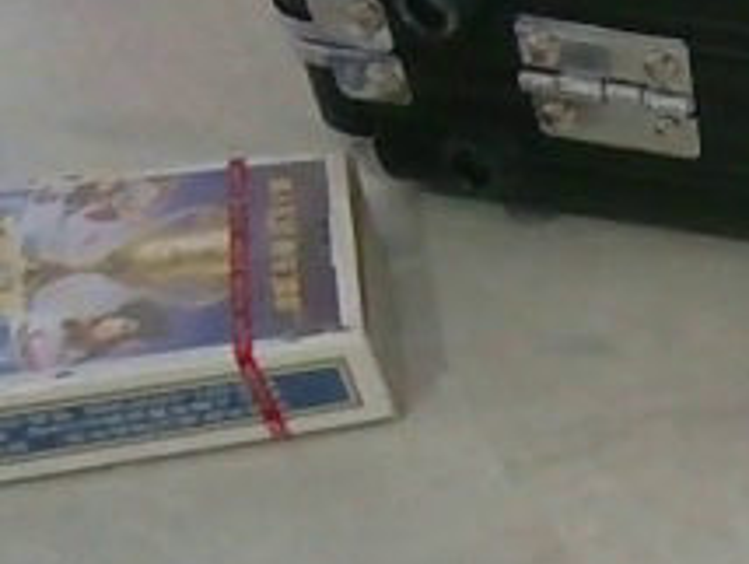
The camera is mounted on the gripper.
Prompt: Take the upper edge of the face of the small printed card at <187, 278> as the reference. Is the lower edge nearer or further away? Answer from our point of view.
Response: Nearer

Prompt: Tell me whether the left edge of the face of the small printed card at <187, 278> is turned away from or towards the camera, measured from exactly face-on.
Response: Away

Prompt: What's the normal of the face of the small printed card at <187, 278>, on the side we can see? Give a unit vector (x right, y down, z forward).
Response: [-0.24, -0.78, -0.58]

